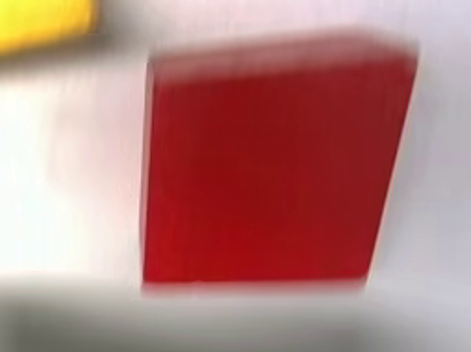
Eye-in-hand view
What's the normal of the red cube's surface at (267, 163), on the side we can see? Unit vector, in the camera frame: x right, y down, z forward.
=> x=0.12, y=0.23, z=-0.97
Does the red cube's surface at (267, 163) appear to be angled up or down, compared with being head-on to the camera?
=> Down
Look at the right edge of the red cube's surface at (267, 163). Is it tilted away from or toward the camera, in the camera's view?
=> Away
